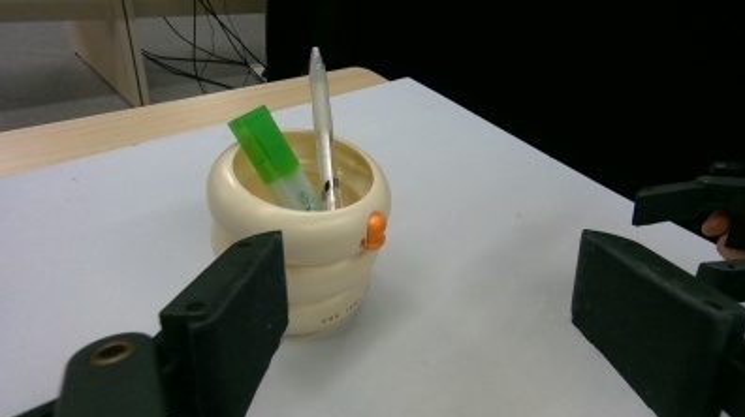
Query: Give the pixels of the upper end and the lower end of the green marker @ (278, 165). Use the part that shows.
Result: (244, 113) and (309, 214)
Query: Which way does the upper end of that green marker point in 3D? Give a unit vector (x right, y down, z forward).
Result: [-0.48, -0.83, -0.28]
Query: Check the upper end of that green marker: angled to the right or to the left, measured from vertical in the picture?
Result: To the left.
